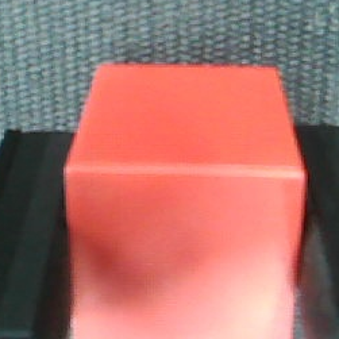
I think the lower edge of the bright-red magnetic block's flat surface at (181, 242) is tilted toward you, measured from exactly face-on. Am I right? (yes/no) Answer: No.
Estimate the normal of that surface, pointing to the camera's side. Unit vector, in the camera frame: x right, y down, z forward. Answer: (-0.01, 0.59, -0.81)
